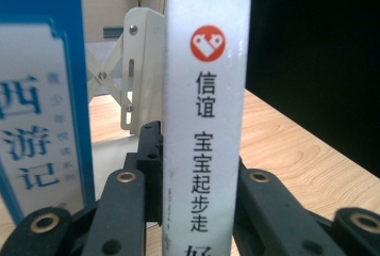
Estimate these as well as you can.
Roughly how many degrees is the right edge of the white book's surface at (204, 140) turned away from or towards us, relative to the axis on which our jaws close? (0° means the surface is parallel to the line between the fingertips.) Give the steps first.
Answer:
Normal (right, down, forward): (0.11, 0.22, -0.97)
Line between the fingertips: (0.99, 0.00, 0.15)
Result: 2° towards us.
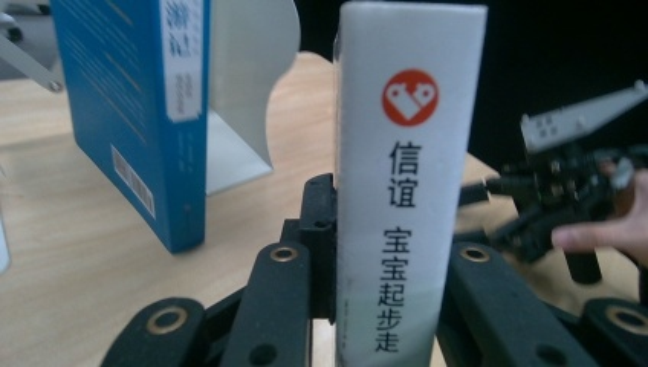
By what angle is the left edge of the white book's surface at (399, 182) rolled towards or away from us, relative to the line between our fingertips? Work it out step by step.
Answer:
Normal (right, down, forward): (-0.04, 0.37, -0.93)
Line between the fingertips: (1.00, 0.00, 0.00)
Result: 2° away from us.
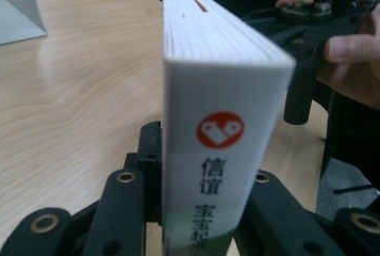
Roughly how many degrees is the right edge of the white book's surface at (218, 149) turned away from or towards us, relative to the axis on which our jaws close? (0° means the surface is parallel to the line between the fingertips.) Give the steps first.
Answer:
Normal (right, down, forward): (0.08, 0.60, -0.80)
Line between the fingertips: (0.99, 0.00, 0.15)
Result: 2° towards us.
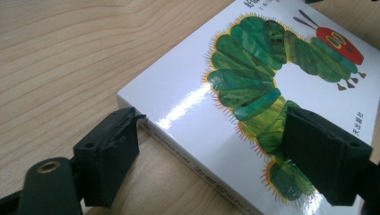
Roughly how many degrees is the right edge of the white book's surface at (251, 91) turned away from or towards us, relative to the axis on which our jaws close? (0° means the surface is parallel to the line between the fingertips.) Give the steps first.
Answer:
Normal (right, down, forward): (0.22, -0.46, -0.86)
Line between the fingertips: (1.00, 0.00, 0.00)
Result: 13° away from us.
